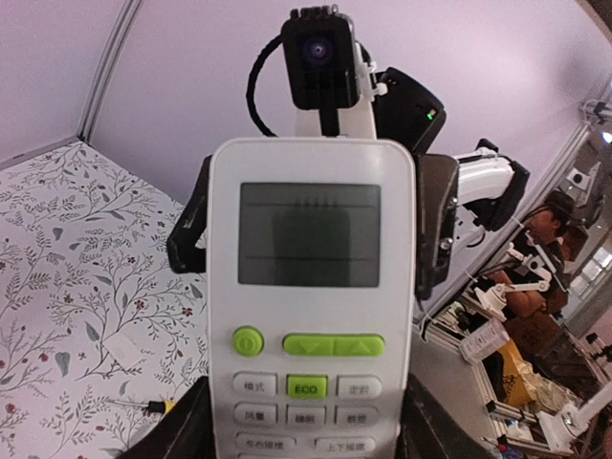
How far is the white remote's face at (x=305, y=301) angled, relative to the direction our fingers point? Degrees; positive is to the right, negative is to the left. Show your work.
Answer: Normal (right, down, forward): [-0.04, -0.03, -1.00]
Fingers: [0.00, -0.44, 0.90]
Result: -3
